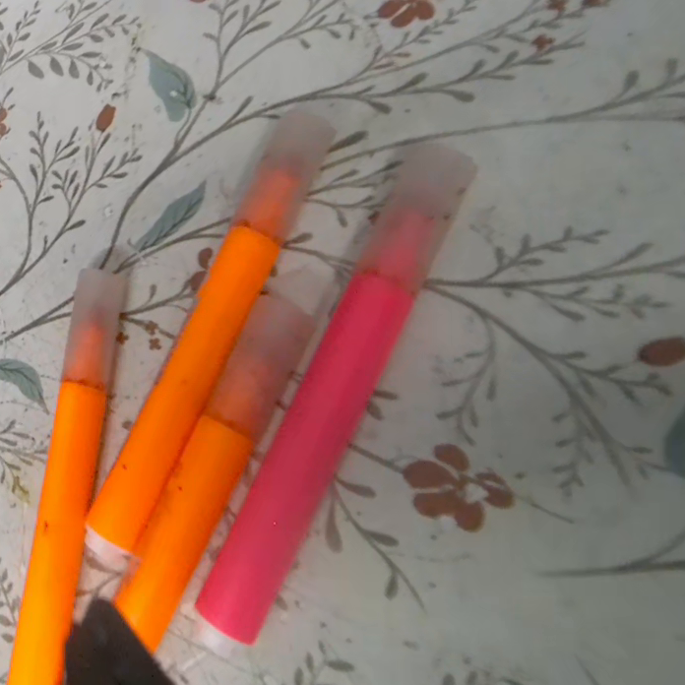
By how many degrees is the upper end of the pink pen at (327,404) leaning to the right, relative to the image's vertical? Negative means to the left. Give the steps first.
Ends: upper (447,147); lower (213,648)
Result: 25
